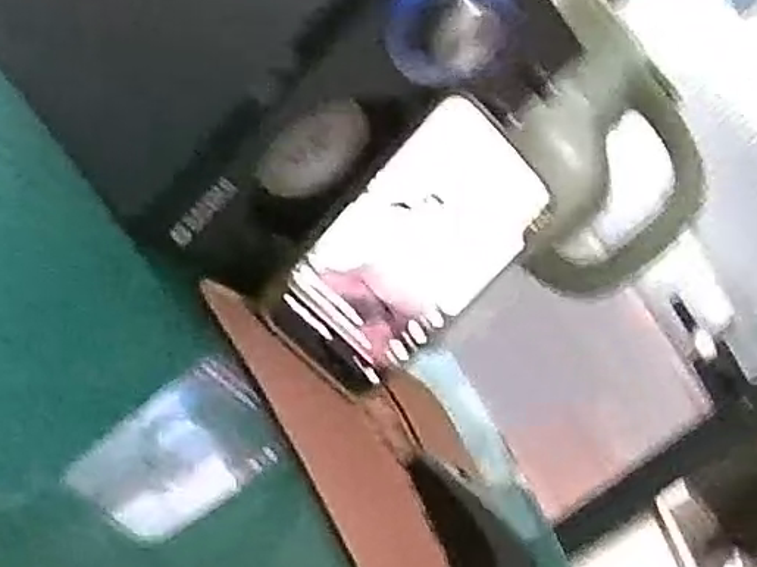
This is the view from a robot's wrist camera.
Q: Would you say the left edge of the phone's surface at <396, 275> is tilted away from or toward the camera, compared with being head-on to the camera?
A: Toward.
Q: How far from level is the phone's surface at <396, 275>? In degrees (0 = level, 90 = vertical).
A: 80 degrees.
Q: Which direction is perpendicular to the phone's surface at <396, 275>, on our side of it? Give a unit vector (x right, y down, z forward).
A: [0.33, 0.38, -0.86]
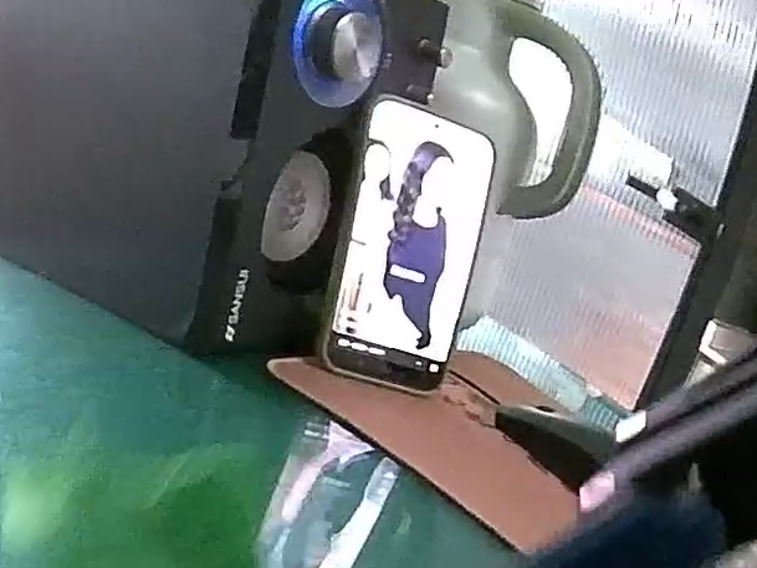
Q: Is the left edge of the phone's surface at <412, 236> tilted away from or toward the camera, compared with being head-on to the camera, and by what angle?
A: 25 degrees toward.
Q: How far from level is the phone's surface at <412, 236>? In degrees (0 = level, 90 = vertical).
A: 82 degrees.
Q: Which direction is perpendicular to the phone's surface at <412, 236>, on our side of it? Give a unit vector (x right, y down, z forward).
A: [0.39, 0.19, -0.90]
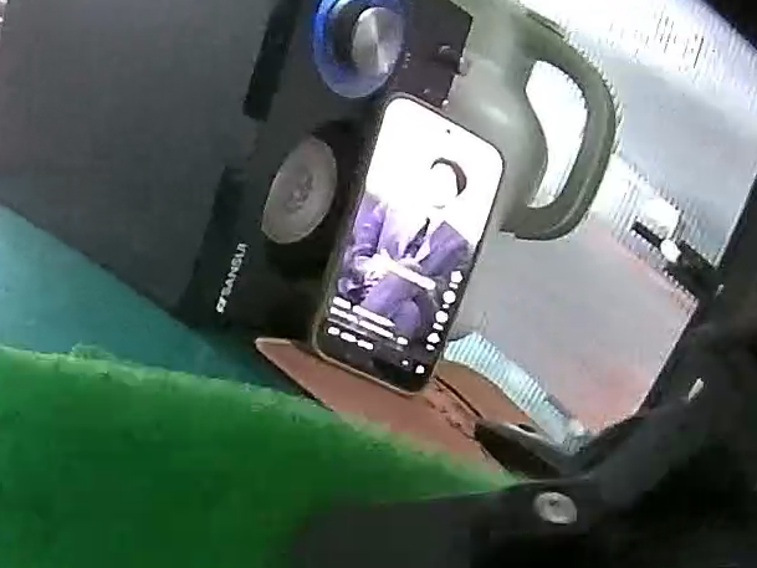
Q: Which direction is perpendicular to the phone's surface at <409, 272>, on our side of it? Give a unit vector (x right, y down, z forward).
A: [0.38, 0.21, -0.90]
